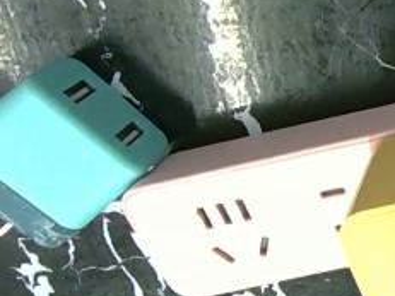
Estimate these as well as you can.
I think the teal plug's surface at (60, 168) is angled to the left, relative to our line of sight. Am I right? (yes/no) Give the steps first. Normal (right, down, forward): [-0.34, 0.42, -0.84]
Result: Yes.
